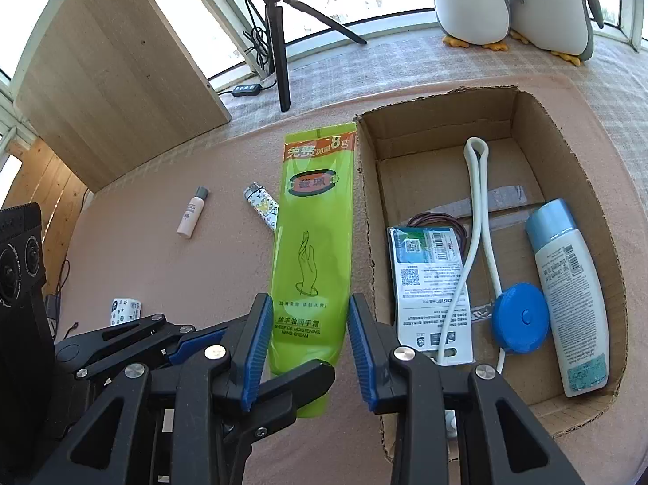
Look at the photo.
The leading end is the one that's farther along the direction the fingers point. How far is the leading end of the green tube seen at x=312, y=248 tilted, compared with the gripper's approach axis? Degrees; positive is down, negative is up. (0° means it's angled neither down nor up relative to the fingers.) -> -61
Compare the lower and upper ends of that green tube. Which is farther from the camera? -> upper
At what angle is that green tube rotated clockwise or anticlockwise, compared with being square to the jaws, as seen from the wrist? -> 3° clockwise
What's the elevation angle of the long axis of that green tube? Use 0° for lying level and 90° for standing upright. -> 11°
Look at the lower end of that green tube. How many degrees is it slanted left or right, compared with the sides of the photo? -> 2° left
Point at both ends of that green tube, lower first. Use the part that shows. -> x=307, y=376 and x=317, y=120
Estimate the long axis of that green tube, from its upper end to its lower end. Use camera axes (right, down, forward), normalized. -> x=-0.03, y=0.98, z=-0.20
